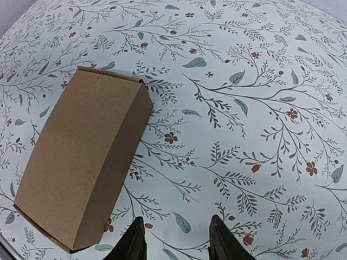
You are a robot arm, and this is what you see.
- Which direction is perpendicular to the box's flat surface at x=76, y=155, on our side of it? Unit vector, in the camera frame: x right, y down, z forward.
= (-0.06, -0.36, -0.93)
